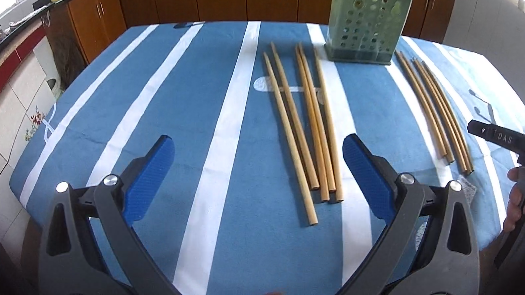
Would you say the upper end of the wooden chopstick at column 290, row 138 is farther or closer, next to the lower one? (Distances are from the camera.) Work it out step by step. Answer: Ends: upper column 264, row 52; lower column 314, row 224
Axis, lower to upper (right, down, forward): x=-0.14, y=-0.83, z=0.54
Result: Farther
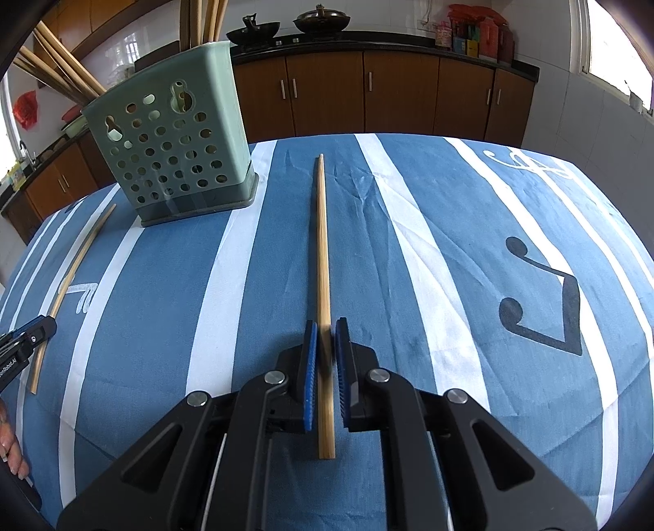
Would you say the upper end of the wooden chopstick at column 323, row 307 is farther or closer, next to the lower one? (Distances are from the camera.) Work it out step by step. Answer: Ends: upper column 321, row 153; lower column 327, row 458
Axis, lower to upper (right, down, forward): x=-0.02, y=-0.76, z=0.65
Result: Farther
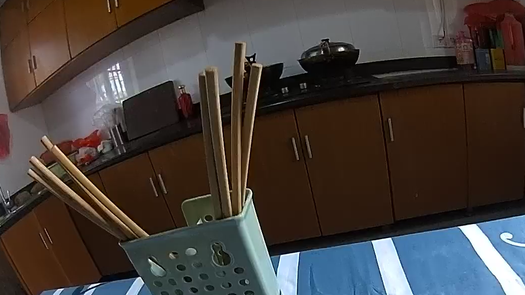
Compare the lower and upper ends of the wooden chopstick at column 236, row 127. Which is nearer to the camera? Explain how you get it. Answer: Ends: upper column 241, row 42; lower column 236, row 214
Axis, lower to upper (right, down, forward): x=0.04, y=-0.91, z=-0.41
Result: The upper end
